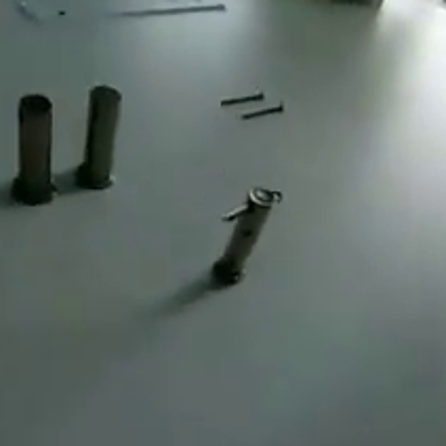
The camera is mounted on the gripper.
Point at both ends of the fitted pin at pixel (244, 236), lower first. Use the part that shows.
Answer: (221, 285) and (265, 186)
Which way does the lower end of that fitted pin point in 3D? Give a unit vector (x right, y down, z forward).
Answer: (-0.26, 0.68, 0.69)
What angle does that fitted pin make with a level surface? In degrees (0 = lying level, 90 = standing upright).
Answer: 89 deg
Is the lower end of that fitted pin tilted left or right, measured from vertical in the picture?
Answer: left
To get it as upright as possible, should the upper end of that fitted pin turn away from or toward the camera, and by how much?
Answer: turn it toward the camera by 1 deg
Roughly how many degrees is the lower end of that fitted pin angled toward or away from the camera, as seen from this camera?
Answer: away by 45 deg
